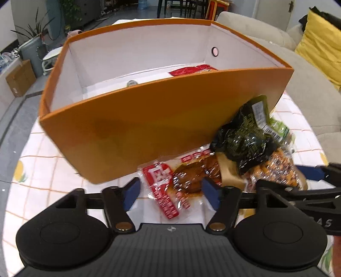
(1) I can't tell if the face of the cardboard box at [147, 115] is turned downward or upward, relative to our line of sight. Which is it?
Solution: Down
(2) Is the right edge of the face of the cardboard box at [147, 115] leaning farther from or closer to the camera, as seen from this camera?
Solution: Farther
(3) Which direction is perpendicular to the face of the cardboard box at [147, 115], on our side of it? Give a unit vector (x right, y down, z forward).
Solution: [0.41, 0.74, -0.53]
